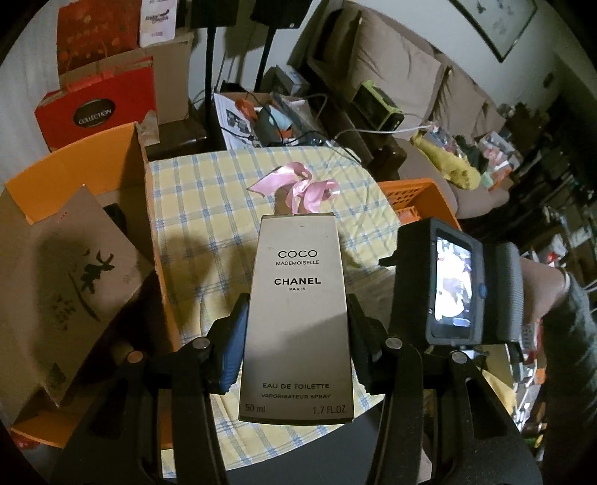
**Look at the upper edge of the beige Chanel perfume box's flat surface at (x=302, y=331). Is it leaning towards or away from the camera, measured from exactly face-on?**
away

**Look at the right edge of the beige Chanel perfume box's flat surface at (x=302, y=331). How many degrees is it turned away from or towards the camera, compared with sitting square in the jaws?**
4 deg towards

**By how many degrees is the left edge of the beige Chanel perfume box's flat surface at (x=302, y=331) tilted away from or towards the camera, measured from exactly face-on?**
2 deg away

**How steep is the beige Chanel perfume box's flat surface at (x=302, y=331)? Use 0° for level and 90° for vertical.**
22 deg

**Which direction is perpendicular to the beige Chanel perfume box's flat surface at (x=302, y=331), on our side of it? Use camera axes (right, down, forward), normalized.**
x=-0.04, y=-0.59, z=-0.81

